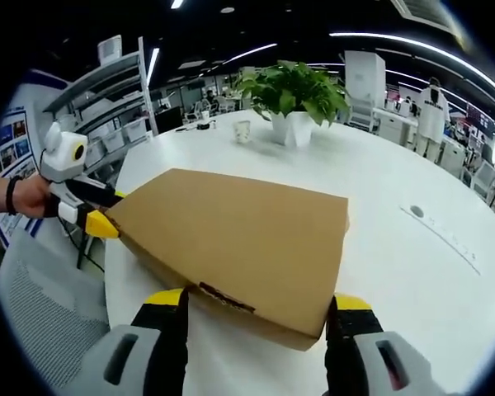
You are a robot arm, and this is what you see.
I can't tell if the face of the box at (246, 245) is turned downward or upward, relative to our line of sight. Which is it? Upward.
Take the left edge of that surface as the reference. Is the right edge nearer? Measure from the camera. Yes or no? Yes.
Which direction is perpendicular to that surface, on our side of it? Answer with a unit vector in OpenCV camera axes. [-0.12, -0.82, -0.56]
